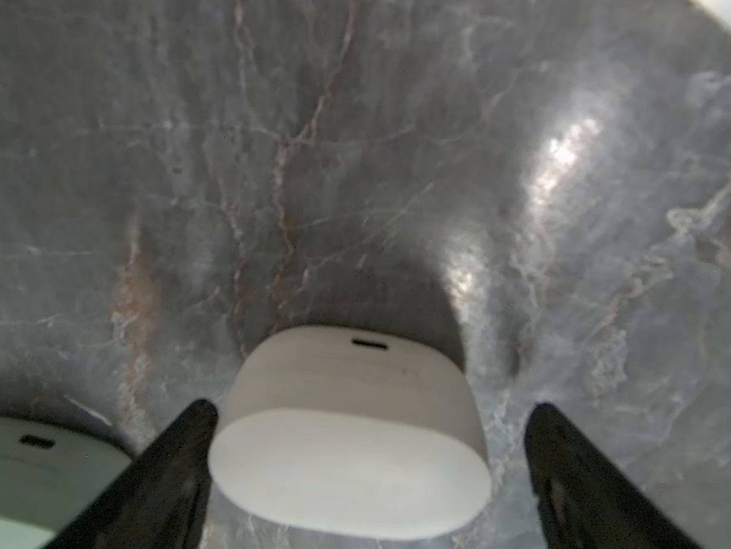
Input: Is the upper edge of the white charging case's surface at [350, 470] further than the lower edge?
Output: Nope
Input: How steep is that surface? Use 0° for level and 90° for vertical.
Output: 5 deg
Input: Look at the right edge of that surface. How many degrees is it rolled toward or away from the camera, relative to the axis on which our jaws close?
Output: Toward by 3 deg
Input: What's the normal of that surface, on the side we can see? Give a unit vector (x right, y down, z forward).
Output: [-0.06, 0.54, -0.84]
